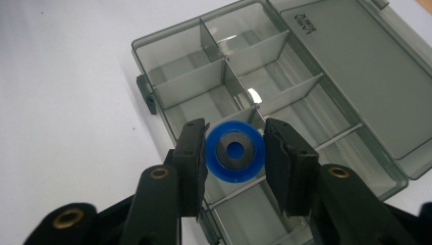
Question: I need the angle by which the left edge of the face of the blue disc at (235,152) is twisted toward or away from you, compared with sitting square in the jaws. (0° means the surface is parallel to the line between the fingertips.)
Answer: 4 deg away from me.

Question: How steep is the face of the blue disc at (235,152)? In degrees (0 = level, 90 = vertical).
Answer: 11 deg.

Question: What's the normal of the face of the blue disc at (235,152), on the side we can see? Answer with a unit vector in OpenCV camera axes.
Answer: (-0.05, -0.17, -0.98)

